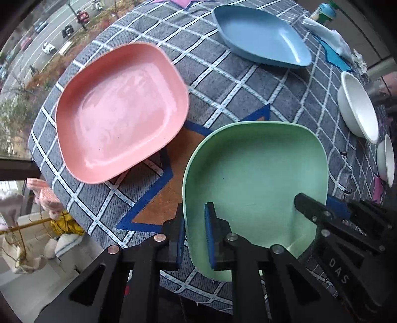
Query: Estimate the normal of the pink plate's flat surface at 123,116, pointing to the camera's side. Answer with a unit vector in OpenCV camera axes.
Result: x=0.08, y=-0.06, z=-1.00
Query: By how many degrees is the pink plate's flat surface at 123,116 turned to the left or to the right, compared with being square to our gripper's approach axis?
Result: Right by 2 deg.
